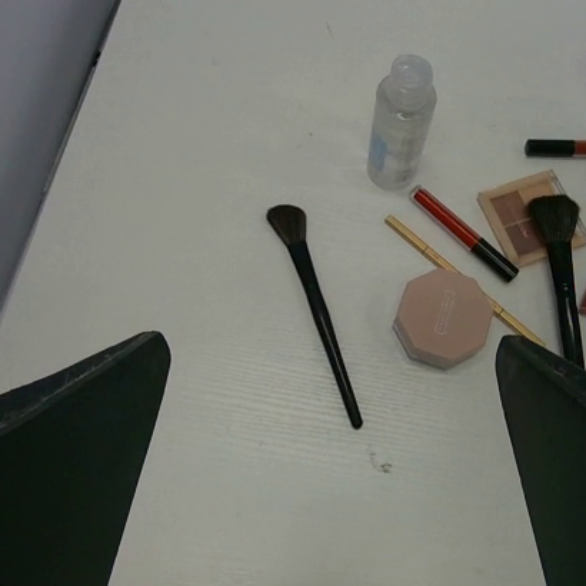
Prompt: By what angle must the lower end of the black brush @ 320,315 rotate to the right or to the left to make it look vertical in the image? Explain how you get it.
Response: Ends: lower 358,428; upper 283,203
Result: Turn it 18° left.

